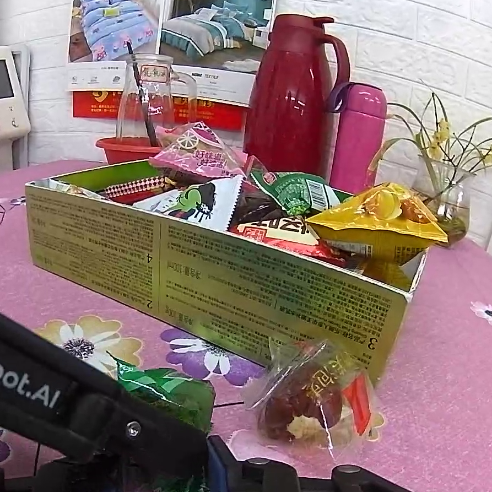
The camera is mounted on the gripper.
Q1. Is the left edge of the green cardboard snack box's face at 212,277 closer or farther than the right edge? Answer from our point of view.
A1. farther

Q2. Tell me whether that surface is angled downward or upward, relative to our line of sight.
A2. down

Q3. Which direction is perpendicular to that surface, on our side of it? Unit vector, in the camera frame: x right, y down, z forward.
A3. x=-0.46, y=0.27, z=-0.84

